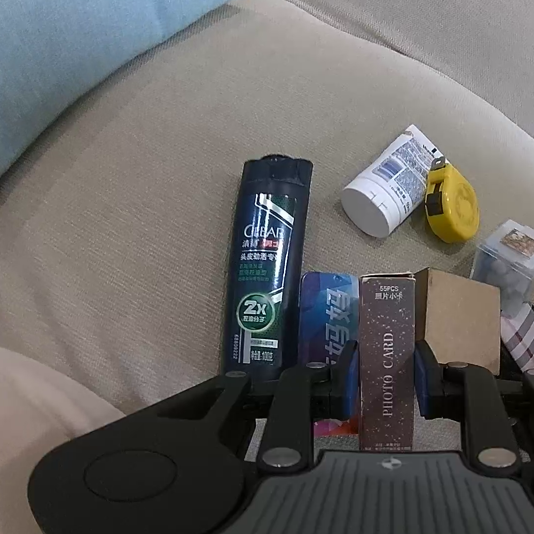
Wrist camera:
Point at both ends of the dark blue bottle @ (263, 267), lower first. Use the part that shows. (258, 380) and (276, 154)
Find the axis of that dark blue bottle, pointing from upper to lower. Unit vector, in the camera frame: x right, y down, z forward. x=-0.08, y=0.94, z=-0.32
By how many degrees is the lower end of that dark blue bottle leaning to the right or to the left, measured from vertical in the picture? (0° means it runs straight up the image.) Left by 5 deg.
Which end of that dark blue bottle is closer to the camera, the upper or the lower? Lower.
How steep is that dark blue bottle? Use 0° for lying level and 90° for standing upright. 2 deg.
